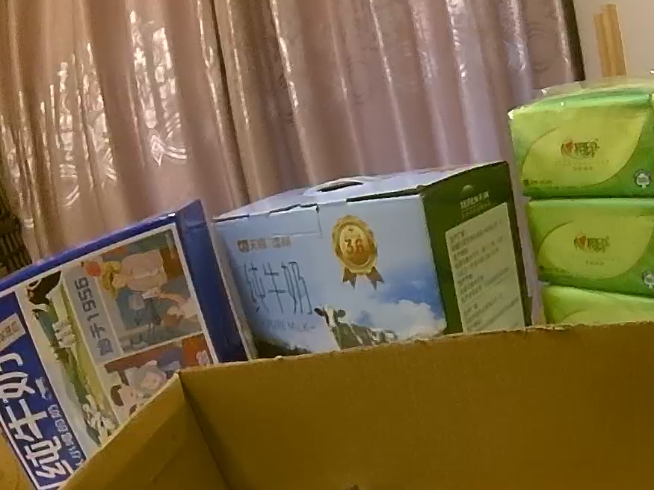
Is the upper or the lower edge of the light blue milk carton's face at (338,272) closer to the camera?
the upper edge
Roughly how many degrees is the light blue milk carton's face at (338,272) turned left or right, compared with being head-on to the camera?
46 degrees left
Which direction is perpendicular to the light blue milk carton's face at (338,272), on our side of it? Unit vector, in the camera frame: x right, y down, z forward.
[-0.70, 0.30, -0.65]
